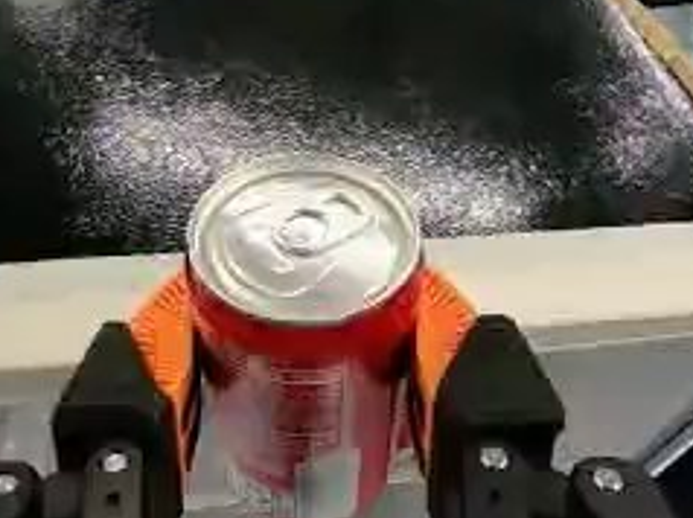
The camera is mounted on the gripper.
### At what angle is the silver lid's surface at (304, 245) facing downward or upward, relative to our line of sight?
upward by 35 deg

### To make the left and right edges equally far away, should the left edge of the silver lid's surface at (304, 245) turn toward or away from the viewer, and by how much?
turn it away from the viewer by 1 deg

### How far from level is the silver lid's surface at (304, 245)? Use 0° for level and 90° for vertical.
5 deg

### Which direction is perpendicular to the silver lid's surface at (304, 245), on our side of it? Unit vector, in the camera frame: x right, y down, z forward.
x=0.06, y=-0.56, z=-0.83

